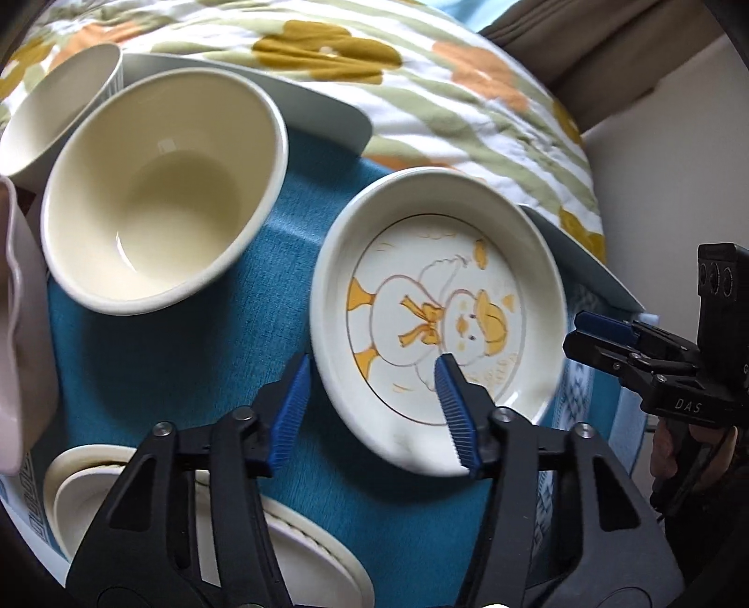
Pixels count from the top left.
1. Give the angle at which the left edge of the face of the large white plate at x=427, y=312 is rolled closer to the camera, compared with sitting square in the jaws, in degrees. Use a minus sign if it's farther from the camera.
20
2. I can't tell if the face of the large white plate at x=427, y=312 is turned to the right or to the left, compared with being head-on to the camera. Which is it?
To the right
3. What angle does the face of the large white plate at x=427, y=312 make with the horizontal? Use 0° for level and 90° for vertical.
1 degree
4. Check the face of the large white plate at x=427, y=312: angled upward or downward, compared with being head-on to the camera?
Upward
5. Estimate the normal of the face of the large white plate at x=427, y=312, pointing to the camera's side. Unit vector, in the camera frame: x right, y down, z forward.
x=0.35, y=-0.15, z=-0.92
